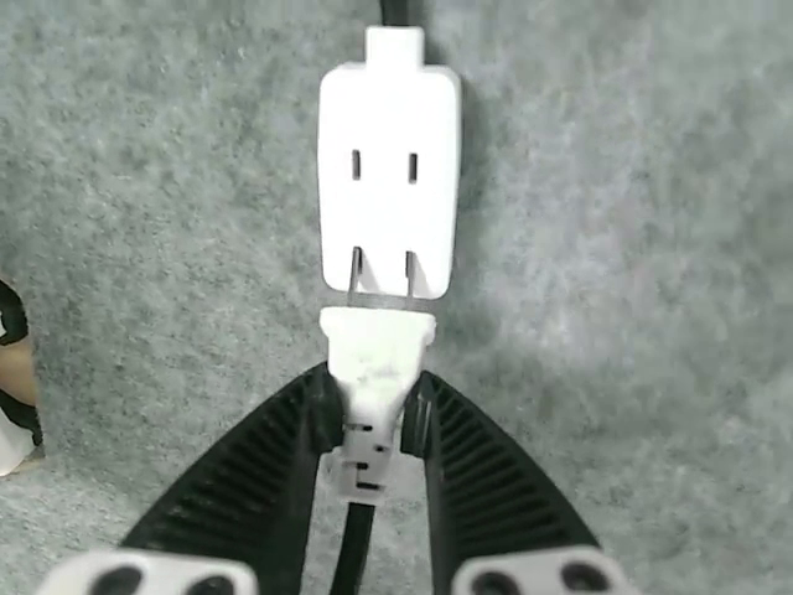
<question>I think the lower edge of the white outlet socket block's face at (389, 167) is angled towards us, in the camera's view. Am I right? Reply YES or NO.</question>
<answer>NO</answer>
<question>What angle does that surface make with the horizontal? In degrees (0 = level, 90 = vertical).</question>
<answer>7 degrees</answer>
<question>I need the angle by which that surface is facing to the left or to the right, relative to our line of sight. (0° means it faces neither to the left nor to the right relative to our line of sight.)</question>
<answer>to the left by 9 degrees</answer>
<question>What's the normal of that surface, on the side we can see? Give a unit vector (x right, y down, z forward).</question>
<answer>x=-0.14, y=0.39, z=-0.91</answer>
